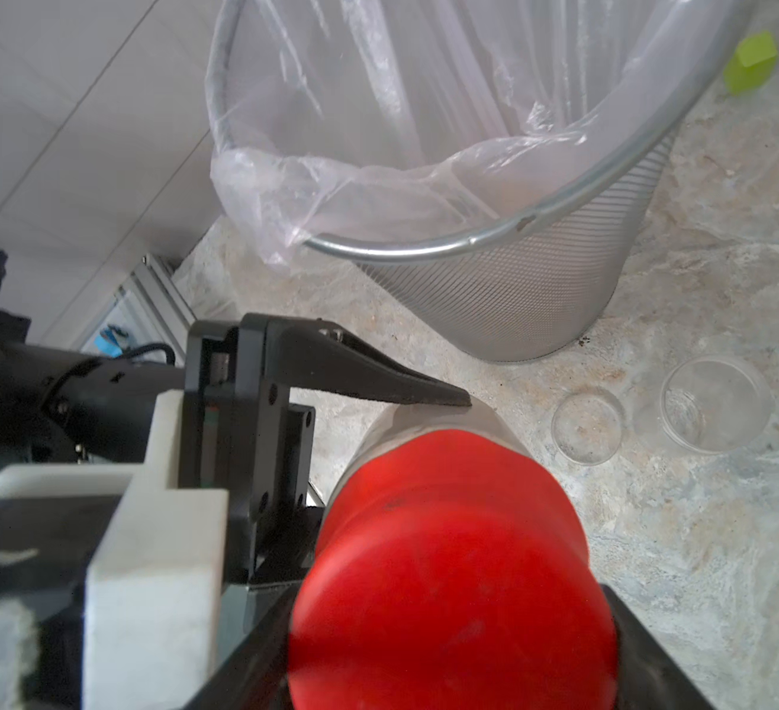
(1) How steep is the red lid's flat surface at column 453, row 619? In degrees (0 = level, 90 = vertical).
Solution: 24 degrees
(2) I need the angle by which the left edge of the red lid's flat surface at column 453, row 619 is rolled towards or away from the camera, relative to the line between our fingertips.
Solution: towards the camera by 1 degree
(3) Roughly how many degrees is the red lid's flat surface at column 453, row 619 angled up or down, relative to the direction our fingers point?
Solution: up by 23 degrees
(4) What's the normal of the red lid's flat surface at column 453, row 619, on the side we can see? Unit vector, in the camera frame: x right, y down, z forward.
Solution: (-0.11, 0.02, -0.99)
